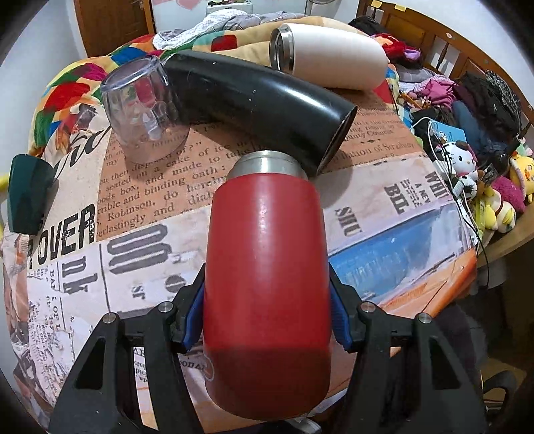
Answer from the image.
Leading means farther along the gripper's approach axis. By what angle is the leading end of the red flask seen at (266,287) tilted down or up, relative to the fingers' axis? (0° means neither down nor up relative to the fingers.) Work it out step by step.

Ends: upper (263,151); lower (270,420)
Axis, lower to upper (right, down, forward): (-0.02, -0.91, 0.42)
Fingers: (-0.01, -0.27, 0.96)
Result: 49° up

